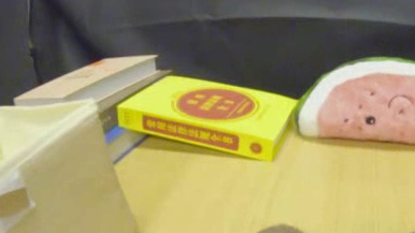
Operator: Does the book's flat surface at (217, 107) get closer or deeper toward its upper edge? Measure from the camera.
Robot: Deeper.
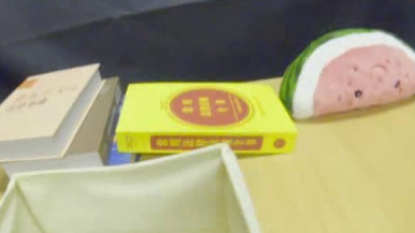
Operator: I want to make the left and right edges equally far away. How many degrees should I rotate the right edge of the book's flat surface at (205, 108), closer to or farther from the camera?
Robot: Turn it 5 degrees closer to the camera.
